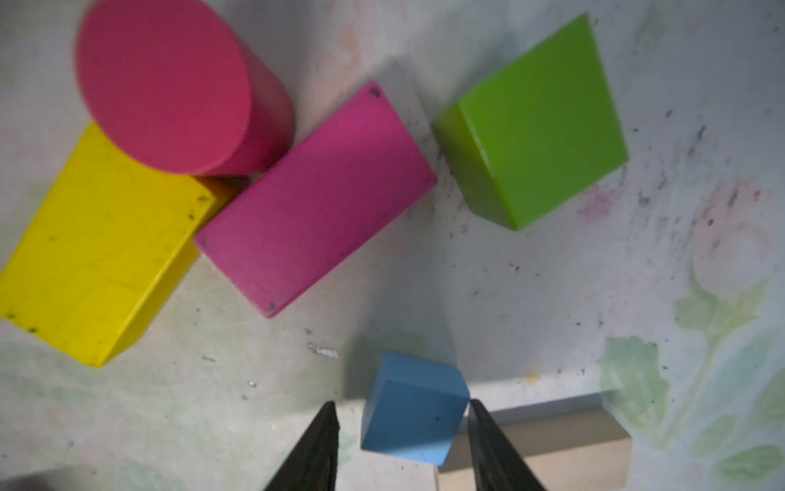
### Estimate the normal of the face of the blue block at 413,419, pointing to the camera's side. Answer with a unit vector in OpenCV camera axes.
(0.08, 0.14, -0.99)

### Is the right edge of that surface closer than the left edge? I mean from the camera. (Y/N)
N

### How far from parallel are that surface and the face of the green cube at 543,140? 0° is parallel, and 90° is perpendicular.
5°

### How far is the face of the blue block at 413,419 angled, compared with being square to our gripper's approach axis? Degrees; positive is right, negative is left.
6

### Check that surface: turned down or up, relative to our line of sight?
down

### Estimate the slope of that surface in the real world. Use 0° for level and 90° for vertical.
5°

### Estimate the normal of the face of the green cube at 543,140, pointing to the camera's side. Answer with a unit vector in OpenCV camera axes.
(0.05, 0.23, -0.97)

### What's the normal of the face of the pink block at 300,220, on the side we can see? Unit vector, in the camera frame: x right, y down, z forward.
(0.06, 0.25, -0.97)

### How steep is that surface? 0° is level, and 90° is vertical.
2°

